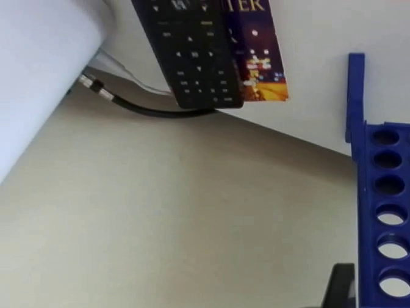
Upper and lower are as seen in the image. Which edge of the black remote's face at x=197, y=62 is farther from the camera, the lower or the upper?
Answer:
Lower
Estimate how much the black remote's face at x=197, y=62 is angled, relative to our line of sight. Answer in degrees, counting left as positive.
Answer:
10
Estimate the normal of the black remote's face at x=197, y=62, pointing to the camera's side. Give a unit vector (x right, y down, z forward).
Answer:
(-0.13, 0.63, -0.77)
